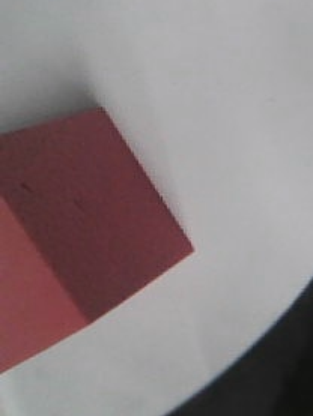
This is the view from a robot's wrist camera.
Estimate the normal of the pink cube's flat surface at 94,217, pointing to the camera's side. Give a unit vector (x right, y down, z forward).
x=0.74, y=-0.35, z=-0.58

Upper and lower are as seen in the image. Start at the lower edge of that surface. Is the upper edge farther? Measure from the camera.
Yes

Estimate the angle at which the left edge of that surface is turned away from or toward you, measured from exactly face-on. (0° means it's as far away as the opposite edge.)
48° toward

